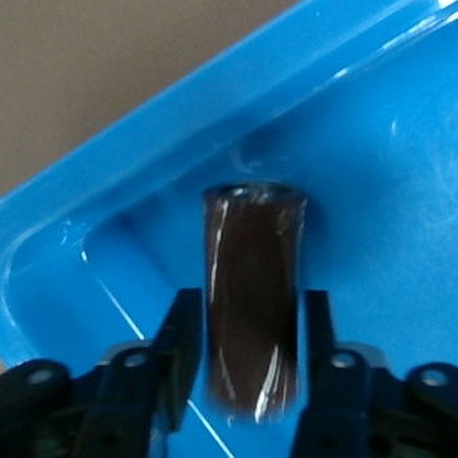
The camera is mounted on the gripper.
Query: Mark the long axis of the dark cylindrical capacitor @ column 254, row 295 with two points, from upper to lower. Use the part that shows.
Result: column 260, row 183 and column 247, row 422
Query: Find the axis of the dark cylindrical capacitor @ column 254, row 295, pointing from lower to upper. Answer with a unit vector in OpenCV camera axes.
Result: (0.04, -0.97, -0.23)
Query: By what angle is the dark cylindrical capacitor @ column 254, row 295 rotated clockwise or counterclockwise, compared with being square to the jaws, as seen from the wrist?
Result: 4° clockwise
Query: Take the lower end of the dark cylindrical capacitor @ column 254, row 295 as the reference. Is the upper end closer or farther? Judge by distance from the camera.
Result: closer
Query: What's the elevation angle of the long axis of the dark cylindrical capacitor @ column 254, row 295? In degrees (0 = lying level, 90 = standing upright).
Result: 12°
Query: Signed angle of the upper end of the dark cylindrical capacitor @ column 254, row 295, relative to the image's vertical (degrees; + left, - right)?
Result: -3
